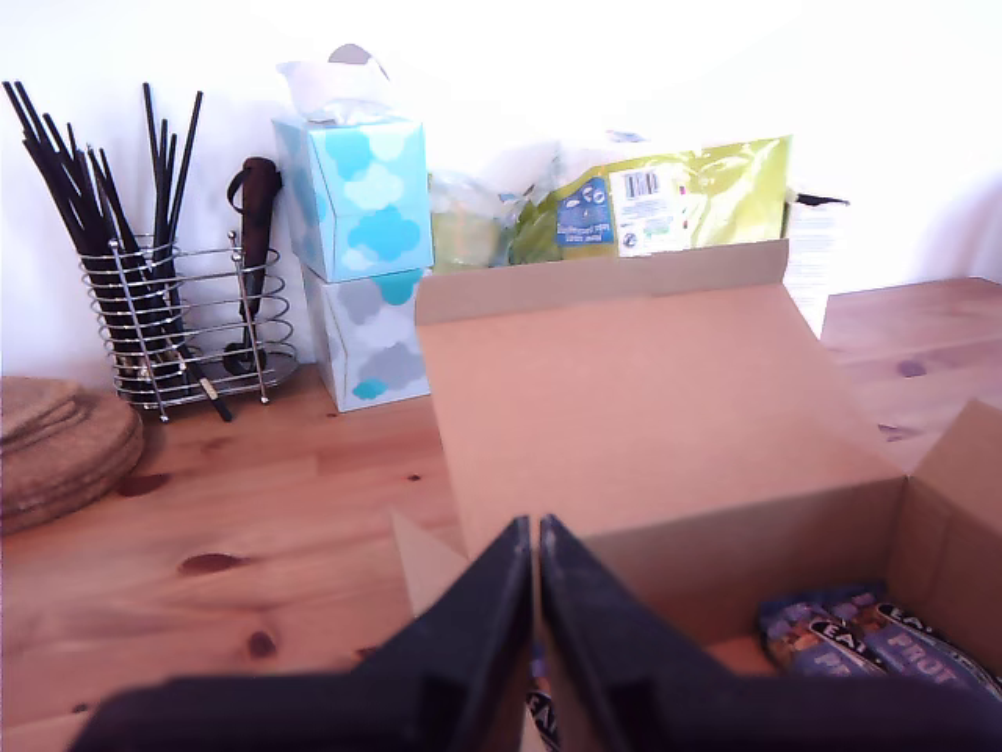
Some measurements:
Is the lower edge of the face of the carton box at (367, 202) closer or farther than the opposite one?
farther

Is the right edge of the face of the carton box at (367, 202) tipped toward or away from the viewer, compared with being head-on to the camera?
away from the viewer

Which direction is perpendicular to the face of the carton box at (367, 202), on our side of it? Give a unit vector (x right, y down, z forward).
x=0.45, y=0.41, z=-0.79

